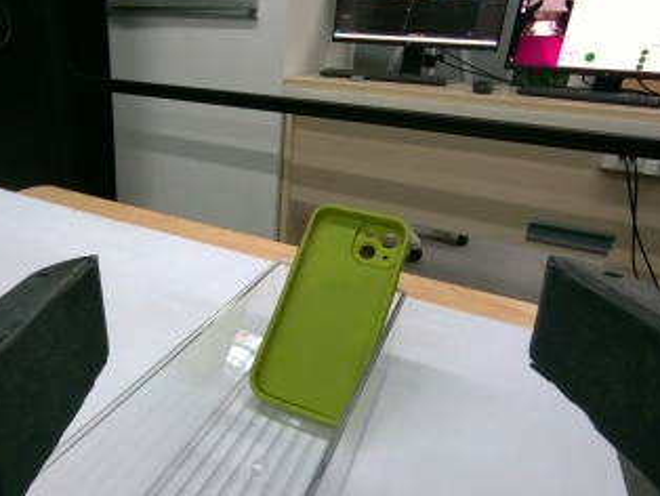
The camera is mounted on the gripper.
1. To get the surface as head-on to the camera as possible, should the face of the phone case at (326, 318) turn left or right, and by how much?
turn it 7° right
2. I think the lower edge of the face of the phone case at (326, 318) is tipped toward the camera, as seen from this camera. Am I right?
yes
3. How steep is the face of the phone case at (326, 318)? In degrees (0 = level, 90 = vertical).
43°
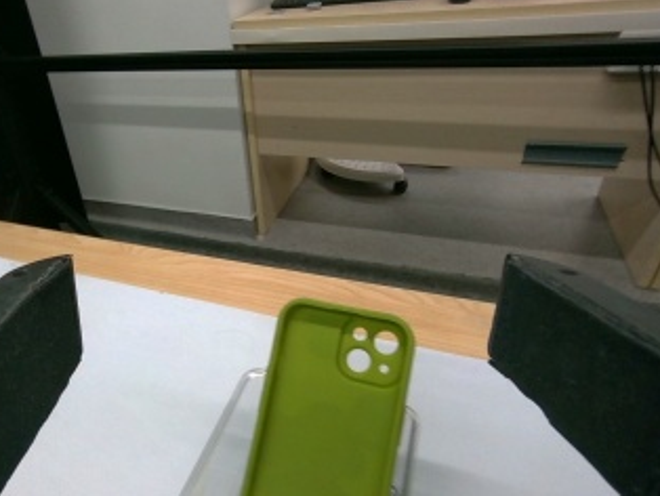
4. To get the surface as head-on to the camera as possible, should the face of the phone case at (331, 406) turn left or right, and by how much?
turn it 8° right
